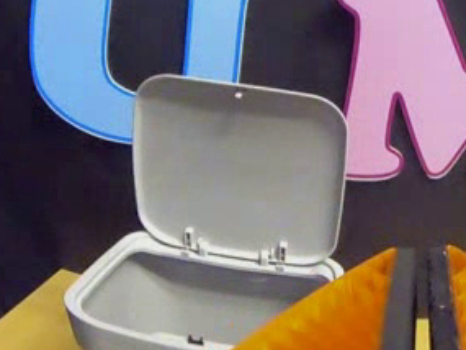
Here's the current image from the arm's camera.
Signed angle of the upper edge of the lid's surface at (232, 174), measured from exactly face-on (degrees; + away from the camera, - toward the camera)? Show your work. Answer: Normal (right, down, forward): x=-0.13, y=0.38, z=-0.91
Result: -23
